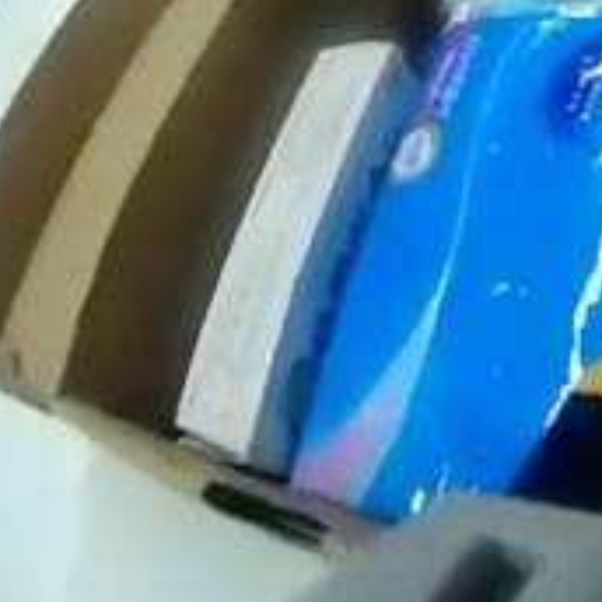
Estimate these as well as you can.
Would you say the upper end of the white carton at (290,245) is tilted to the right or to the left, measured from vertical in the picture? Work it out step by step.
Ends: upper (378,40); lower (224,456)
Result: Right
